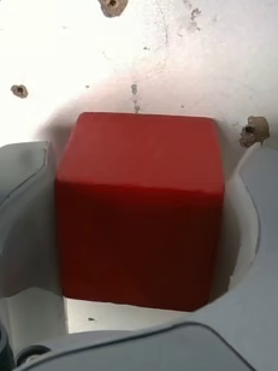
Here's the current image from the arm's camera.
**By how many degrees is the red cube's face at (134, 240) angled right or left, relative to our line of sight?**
left by 5°

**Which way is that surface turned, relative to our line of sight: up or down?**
down

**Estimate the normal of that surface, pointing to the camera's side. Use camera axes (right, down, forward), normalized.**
x=-0.05, y=0.48, z=-0.88

